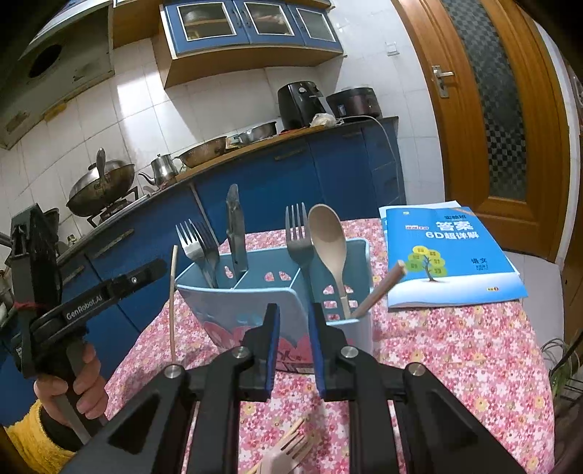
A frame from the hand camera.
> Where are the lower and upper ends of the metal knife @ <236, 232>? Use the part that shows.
<242, 280> and <232, 184>
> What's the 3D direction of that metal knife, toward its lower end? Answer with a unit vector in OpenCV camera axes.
x=0.03, y=0.96, z=0.29
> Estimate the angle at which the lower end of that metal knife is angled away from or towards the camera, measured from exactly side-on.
away from the camera by 15 degrees
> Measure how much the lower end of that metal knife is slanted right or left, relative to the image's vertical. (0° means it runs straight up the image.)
right by 6 degrees
